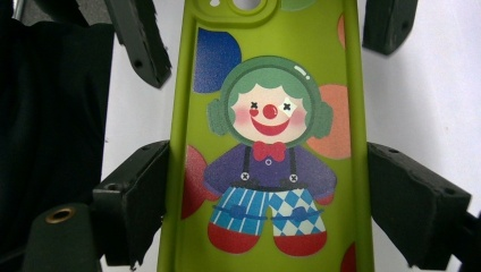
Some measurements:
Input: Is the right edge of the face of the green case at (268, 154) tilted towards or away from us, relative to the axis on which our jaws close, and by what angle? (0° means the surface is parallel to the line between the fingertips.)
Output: 3 degrees towards us
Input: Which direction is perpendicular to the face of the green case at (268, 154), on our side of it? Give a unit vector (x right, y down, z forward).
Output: x=-0.05, y=-0.17, z=-0.98
